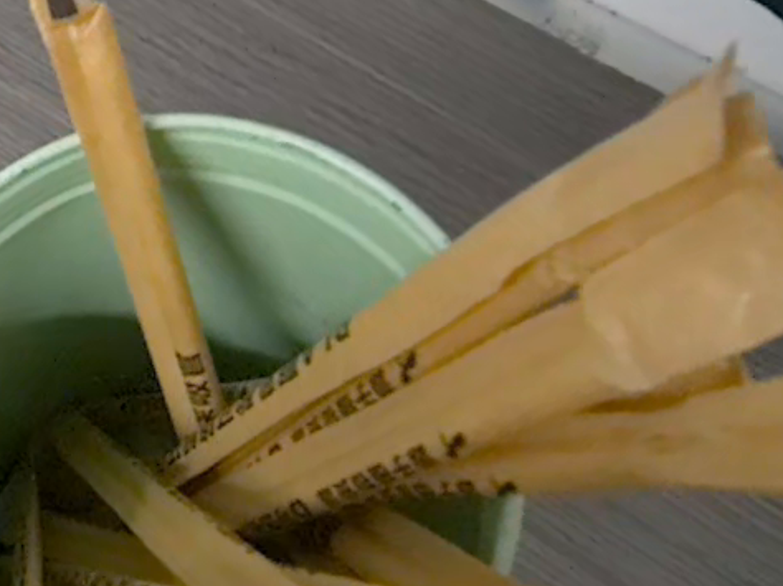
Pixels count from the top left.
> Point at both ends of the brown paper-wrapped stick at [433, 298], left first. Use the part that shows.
[175, 477] and [743, 82]
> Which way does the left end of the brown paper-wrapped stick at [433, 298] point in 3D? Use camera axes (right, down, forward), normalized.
x=-0.64, y=0.47, z=0.62
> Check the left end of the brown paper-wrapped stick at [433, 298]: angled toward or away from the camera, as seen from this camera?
Away
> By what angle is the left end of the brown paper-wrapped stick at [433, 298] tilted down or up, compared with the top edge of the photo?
Down by 35 degrees
